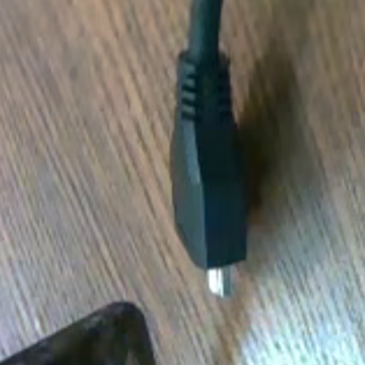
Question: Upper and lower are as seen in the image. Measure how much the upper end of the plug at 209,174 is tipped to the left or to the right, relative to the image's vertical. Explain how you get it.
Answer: Ends: upper 196,53; lower 222,296
Result: To the left by 6°.

